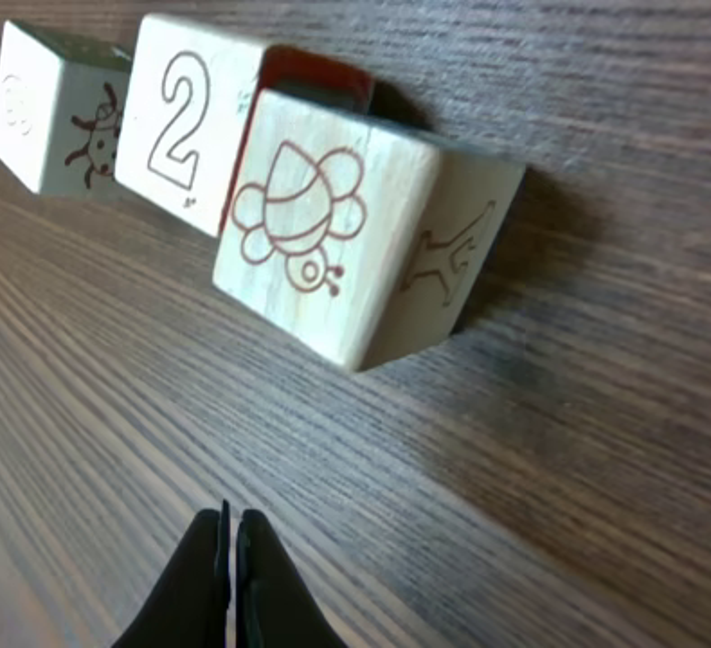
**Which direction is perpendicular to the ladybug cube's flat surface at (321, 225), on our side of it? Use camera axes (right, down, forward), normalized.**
(-0.54, 0.13, -0.83)

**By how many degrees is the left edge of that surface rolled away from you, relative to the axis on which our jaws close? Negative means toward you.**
44

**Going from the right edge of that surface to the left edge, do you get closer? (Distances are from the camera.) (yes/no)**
no

